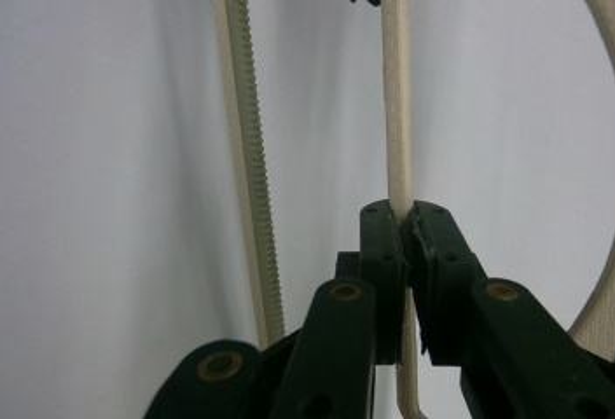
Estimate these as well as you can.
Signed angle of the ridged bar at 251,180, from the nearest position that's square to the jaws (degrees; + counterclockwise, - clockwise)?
5

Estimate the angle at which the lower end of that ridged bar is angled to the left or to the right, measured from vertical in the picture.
7° right.

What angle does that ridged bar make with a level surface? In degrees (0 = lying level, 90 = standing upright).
1°.

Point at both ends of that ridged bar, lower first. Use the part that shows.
272,345 and 229,0

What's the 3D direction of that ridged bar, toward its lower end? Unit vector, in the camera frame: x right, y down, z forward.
[0.11, 0.99, 0.12]

